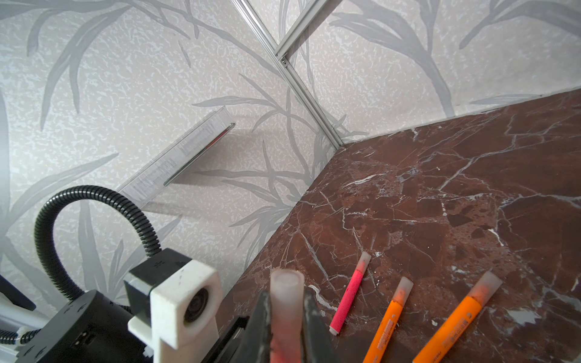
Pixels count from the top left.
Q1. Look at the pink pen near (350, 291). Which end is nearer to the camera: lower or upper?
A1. the lower end

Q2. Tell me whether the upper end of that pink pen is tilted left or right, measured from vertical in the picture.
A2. right

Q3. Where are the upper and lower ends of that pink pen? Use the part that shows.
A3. (367, 253) and (332, 334)

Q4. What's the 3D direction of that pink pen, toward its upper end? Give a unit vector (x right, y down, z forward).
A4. x=0.55, y=-0.70, z=0.46

